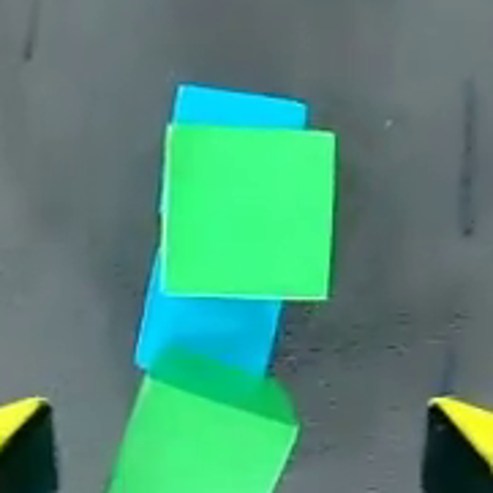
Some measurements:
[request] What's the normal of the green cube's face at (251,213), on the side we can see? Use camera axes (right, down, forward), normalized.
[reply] x=0.06, y=0.11, z=-0.99
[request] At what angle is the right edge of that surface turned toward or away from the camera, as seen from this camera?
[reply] 4° away
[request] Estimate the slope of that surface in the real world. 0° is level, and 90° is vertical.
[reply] 3°
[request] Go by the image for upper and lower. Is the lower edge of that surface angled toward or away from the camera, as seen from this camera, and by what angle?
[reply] 3° away
